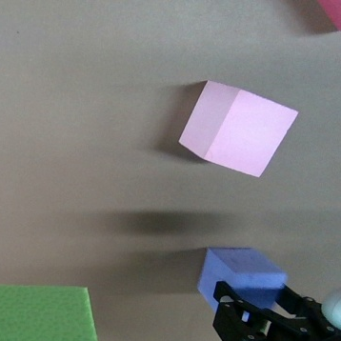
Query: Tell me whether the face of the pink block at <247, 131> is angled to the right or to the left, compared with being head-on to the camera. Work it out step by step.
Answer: Normal (right, down, forward): [0.38, 0.33, -0.87]
Result: right
